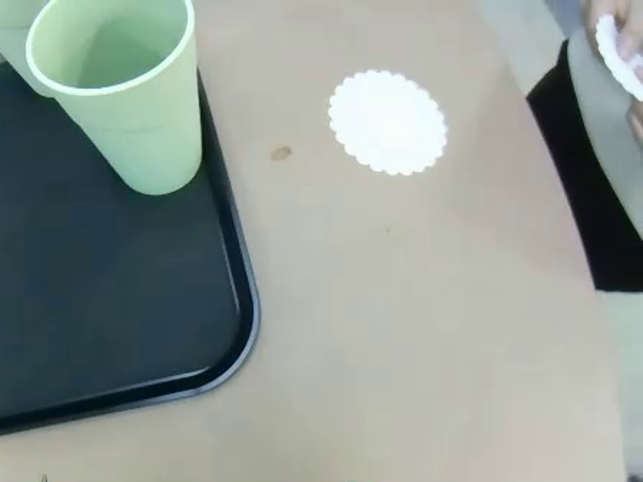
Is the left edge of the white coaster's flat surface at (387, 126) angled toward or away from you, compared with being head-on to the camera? Toward me.
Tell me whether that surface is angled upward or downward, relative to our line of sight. Upward.
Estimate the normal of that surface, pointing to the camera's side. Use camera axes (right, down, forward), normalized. x=0.14, y=-0.29, z=-0.95
